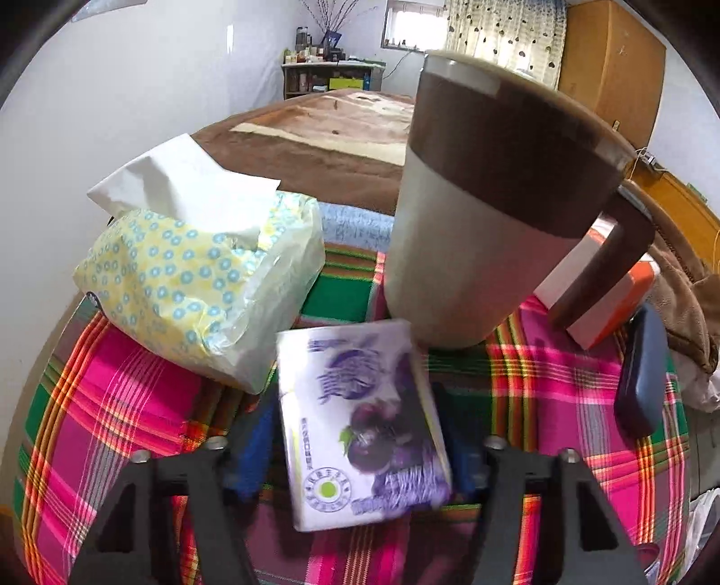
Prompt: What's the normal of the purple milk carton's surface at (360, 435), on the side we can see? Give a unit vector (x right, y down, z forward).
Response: [0.05, -0.61, -0.79]

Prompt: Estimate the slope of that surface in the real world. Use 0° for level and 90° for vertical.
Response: 5°.

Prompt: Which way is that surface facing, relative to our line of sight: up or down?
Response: Up.

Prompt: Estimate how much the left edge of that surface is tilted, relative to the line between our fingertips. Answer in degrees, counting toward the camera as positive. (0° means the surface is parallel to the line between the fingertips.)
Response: 1

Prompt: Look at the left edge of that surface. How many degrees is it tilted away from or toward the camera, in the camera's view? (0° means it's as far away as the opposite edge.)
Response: Toward by 3°.

